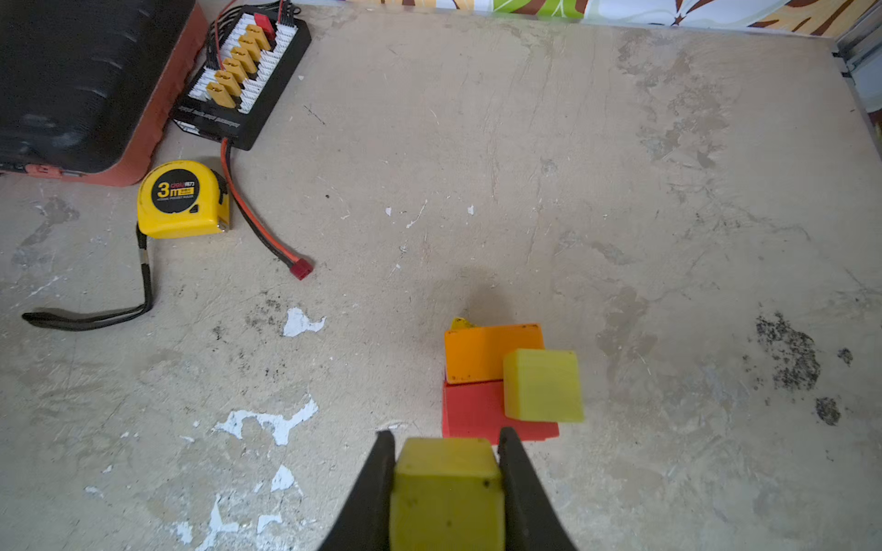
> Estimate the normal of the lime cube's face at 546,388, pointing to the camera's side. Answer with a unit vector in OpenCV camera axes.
x=0.05, y=-0.34, z=-0.94
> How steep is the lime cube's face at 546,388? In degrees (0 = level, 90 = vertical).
2°
